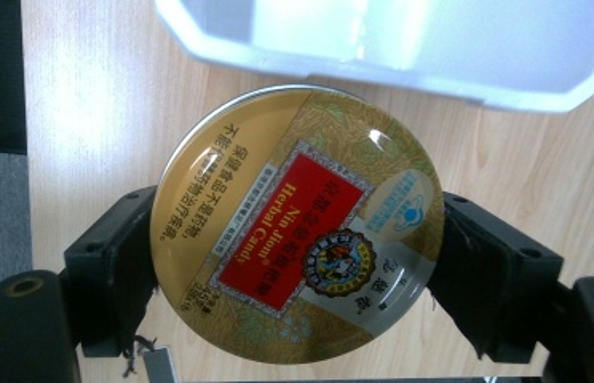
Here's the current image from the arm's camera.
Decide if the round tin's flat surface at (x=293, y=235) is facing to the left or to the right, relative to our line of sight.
To the right
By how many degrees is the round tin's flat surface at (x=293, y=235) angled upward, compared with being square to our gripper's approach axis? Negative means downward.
2
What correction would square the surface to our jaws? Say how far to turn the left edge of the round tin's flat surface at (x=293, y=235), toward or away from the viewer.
Turn it 2° away from the viewer
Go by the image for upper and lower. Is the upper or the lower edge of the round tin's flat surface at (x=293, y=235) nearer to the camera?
The upper edge
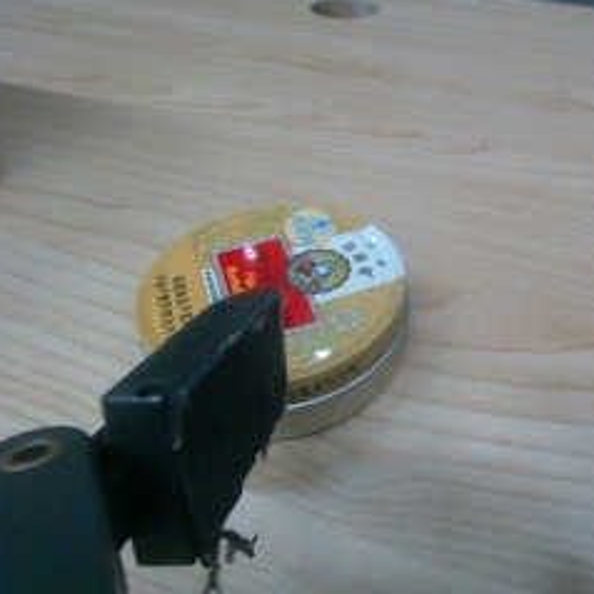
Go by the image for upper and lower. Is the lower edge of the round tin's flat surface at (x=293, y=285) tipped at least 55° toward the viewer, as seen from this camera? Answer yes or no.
No
